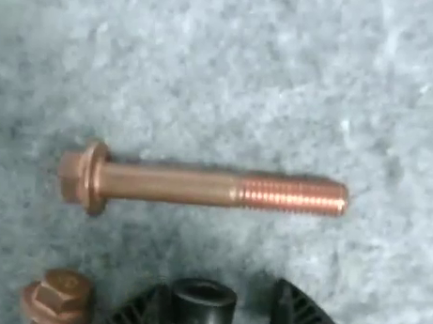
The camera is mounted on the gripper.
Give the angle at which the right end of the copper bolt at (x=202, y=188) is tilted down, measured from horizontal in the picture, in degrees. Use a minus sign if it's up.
5
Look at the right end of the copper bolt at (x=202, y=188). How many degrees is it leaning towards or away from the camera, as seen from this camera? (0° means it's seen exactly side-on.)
3 degrees towards.
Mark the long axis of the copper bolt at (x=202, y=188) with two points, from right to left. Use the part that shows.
(x=347, y=201) and (x=58, y=175)
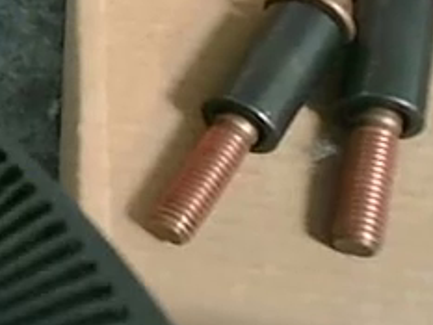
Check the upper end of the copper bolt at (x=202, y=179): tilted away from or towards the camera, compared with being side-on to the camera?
Away.
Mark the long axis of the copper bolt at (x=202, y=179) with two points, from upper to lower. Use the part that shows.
(x=243, y=119) and (x=161, y=239)
